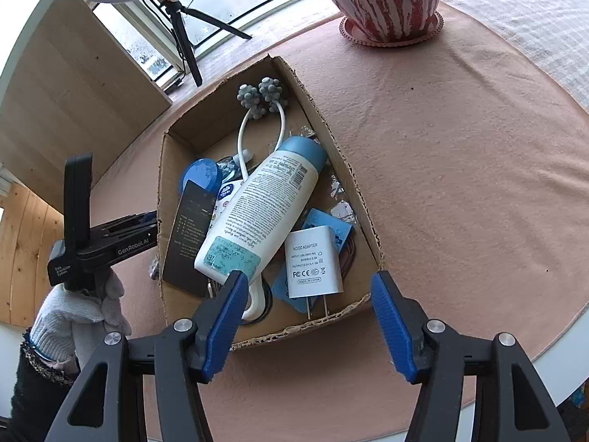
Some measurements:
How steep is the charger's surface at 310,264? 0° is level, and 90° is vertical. 4 degrees
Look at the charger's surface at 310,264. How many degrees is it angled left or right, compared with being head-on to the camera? 20 degrees left
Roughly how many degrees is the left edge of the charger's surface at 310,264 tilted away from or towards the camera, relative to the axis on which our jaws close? 20 degrees away
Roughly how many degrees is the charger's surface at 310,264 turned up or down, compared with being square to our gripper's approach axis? 33 degrees up
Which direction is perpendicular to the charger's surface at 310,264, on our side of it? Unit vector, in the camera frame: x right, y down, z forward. x=-0.39, y=-0.26, z=-0.88
